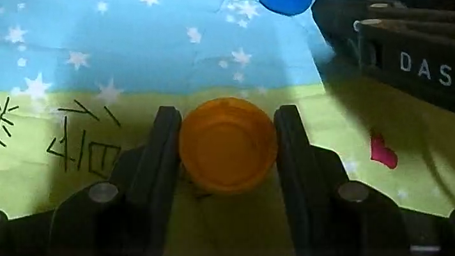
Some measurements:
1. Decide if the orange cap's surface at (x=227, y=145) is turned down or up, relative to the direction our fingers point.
up
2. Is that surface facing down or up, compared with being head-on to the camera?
up
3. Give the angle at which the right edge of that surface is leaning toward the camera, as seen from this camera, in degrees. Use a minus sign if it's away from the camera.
-4
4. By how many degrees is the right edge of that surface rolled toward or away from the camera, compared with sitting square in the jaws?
3 deg away
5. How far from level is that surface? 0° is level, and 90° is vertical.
19 deg
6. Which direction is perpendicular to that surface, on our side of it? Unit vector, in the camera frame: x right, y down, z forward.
[0.07, -0.19, -0.98]
